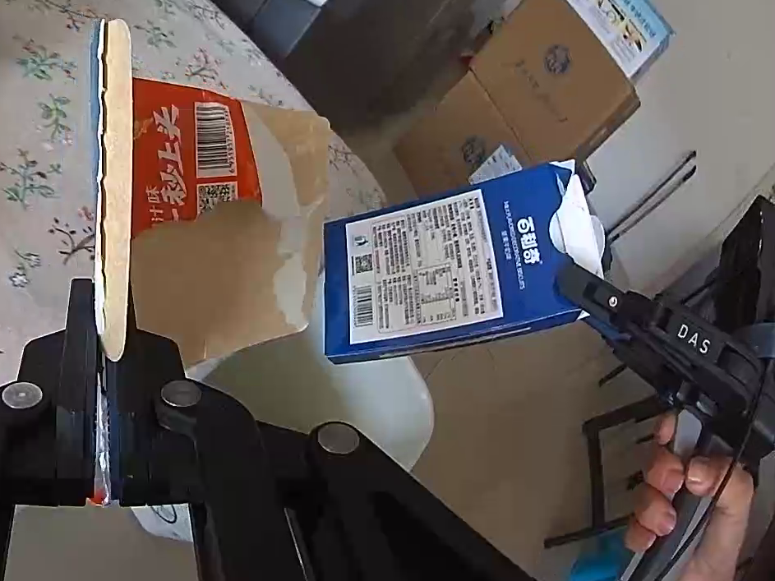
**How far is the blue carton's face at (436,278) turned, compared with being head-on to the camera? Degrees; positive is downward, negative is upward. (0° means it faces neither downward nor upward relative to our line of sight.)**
-19

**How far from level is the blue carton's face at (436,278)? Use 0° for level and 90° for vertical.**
59°

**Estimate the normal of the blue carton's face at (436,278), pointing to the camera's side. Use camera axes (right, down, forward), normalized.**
[-0.17, -0.31, -0.94]

